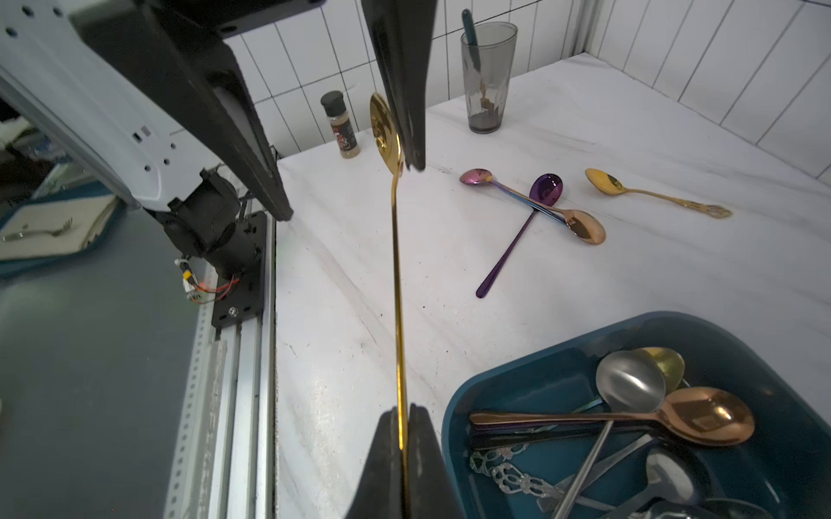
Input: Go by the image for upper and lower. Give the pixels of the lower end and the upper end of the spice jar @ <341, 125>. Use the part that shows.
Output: <352, 157> and <329, 91>
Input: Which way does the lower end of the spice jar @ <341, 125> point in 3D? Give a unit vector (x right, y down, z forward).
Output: x=0.16, y=0.61, z=0.78
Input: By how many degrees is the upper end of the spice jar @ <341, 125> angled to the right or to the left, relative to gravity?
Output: 0°
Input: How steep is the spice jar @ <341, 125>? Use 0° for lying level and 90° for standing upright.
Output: 88°
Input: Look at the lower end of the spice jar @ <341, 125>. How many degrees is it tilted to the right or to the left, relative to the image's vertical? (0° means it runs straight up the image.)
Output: to the right by 20°
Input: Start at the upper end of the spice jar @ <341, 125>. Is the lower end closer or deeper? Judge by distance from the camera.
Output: deeper
